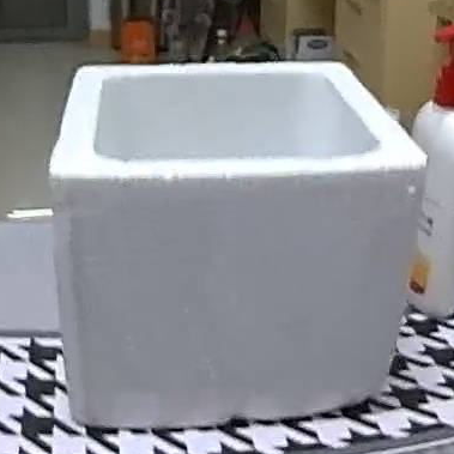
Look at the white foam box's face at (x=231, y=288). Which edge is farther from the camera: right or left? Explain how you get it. Normal (right, down, forward): x=0.12, y=0.50, z=-0.86
Result: right
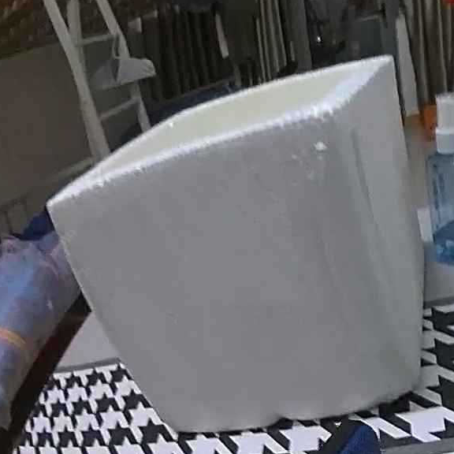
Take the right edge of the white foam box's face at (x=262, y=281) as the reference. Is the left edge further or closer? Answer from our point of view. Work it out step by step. Normal (right, down, forward): x=-0.35, y=0.48, z=-0.81
Result: further
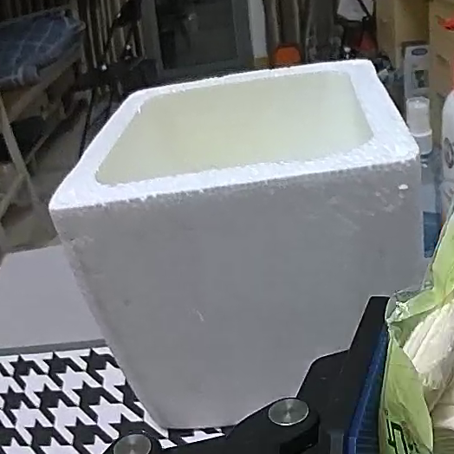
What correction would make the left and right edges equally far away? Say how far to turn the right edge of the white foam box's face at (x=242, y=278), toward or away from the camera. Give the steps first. Normal (right, down, forward): x=-0.07, y=0.54, z=-0.84
Result: turn it 3° away from the camera
